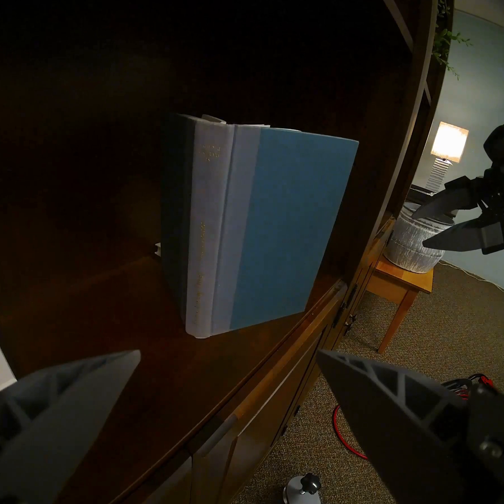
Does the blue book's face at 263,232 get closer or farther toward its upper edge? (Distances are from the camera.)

Closer.

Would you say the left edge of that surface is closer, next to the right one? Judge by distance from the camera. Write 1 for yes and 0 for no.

1

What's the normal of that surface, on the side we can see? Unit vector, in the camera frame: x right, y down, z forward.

(0.50, 0.48, -0.73)

